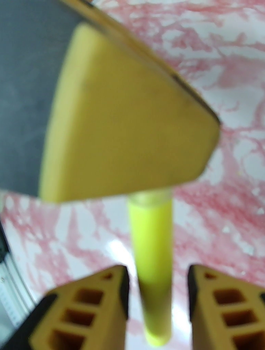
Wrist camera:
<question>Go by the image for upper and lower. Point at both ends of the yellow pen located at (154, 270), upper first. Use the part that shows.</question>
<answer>(152, 189) and (156, 346)</answer>
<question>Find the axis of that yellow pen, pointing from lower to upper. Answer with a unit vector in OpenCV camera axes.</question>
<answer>[-0.04, -0.95, -0.31]</answer>
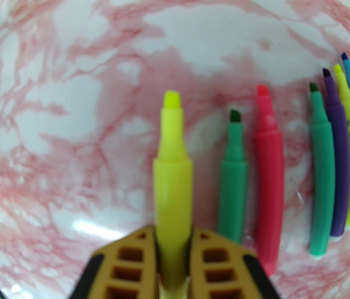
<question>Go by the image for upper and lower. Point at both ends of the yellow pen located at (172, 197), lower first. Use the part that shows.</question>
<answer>(173, 298) and (171, 90)</answer>
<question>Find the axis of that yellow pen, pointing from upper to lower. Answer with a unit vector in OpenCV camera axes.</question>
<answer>[0.00, 1.00, 0.08]</answer>
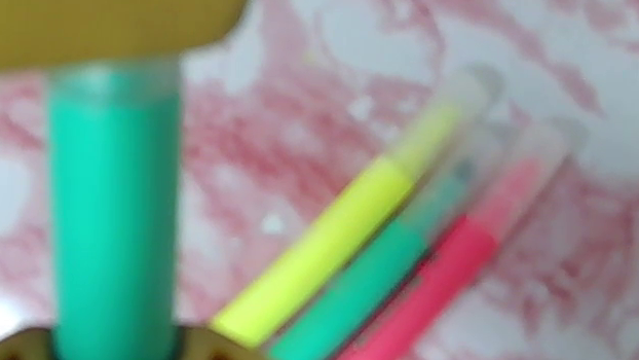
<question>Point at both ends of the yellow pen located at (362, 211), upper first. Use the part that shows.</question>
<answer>(483, 69) and (228, 343)</answer>
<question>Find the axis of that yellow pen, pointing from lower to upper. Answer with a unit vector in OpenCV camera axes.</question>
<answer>[0.69, -0.72, 0.08]</answer>
